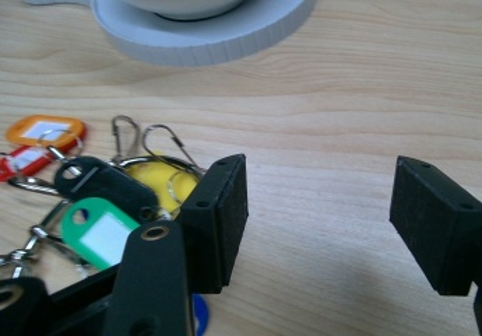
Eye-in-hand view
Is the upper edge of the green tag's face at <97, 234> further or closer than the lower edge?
Further

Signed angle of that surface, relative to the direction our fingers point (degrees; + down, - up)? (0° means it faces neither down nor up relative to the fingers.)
-40

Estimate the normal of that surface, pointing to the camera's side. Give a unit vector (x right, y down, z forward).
x=-0.07, y=-0.37, z=-0.93

